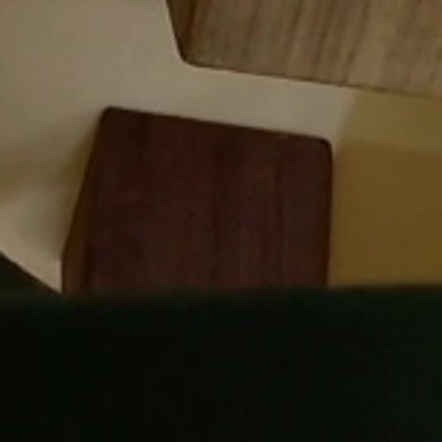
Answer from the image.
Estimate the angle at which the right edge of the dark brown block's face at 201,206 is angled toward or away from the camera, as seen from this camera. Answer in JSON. {"direction": "away", "degrees": 8}
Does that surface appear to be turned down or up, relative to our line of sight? Up.
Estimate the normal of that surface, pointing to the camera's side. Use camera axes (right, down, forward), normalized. x=0.13, y=-0.43, z=-0.89
